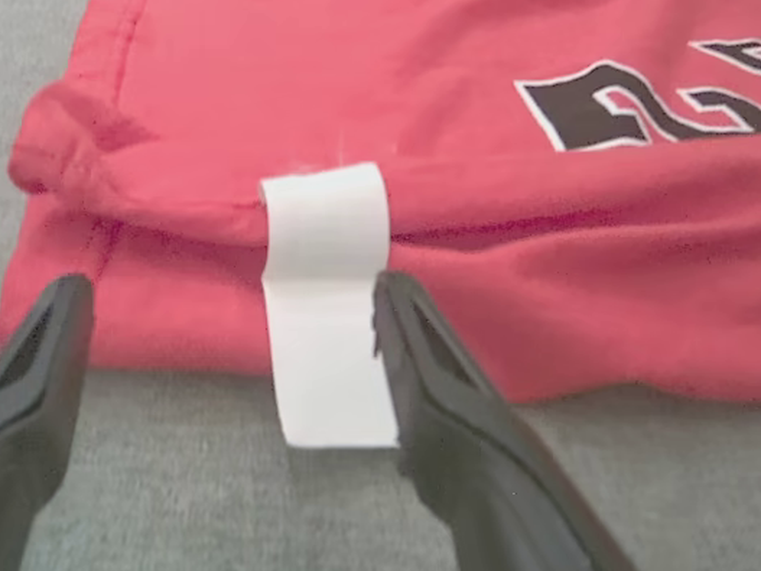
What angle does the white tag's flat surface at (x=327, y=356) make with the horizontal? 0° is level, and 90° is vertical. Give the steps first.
Normal (right, down, forward): (0.26, -0.46, -0.85)
Up: (0.18, -0.66, -0.73)
Result: 14°

